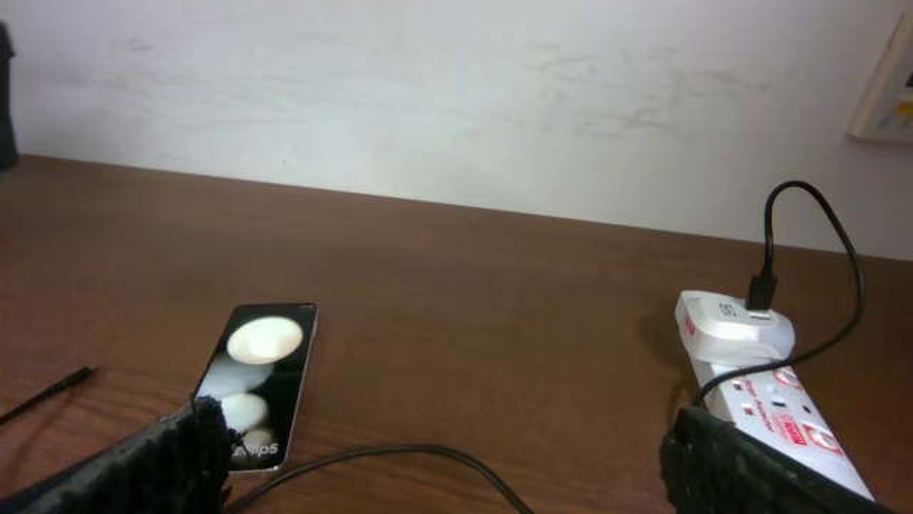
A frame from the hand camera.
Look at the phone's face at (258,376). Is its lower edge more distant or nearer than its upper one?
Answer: Nearer
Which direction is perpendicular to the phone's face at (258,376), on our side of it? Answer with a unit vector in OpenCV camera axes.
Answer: [0.06, -0.86, -0.50]
